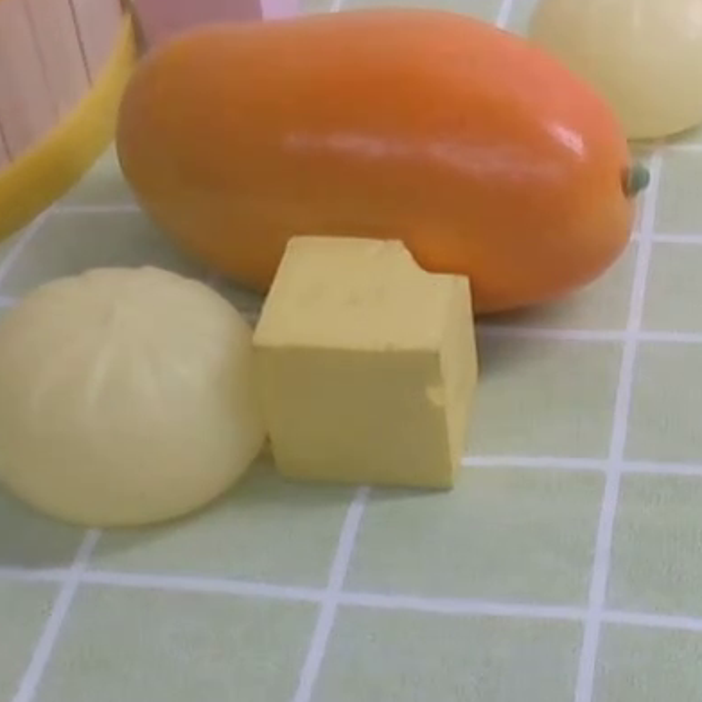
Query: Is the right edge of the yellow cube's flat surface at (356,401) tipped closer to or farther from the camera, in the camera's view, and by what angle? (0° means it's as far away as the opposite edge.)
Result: Closer by 15°.
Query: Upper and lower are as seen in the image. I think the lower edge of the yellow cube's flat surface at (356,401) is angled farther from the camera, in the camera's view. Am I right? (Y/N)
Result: Y
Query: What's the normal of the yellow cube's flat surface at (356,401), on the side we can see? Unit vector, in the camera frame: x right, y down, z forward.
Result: x=-0.21, y=0.62, z=-0.75
